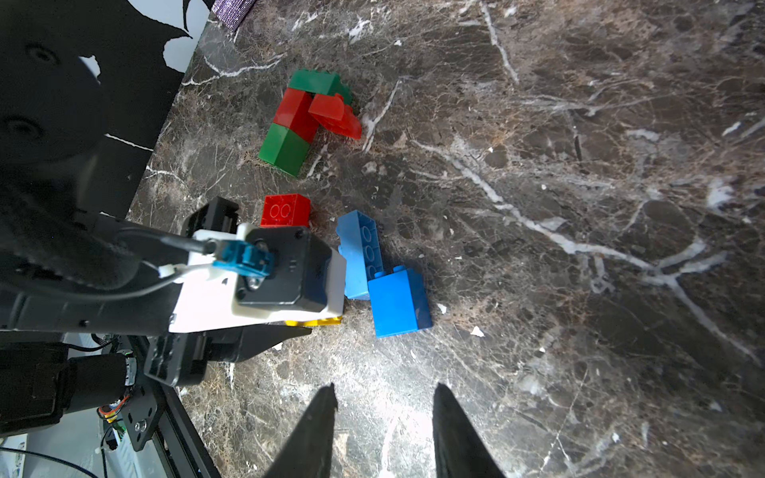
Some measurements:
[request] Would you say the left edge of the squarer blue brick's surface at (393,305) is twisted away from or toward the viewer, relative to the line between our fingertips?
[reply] Away from the viewer.
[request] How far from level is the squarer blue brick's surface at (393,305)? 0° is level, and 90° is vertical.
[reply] 0°.
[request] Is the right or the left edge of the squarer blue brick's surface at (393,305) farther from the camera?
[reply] The left edge.
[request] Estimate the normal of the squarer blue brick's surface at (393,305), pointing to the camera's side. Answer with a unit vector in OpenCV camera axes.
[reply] (-0.46, -0.21, -0.86)
